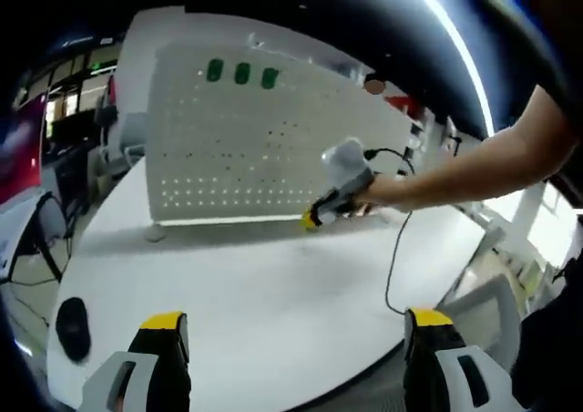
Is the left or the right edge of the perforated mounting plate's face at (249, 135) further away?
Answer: right
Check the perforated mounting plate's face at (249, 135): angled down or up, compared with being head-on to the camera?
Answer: down
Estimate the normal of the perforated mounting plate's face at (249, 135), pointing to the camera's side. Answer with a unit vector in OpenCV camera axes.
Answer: (0.42, 0.47, -0.78)
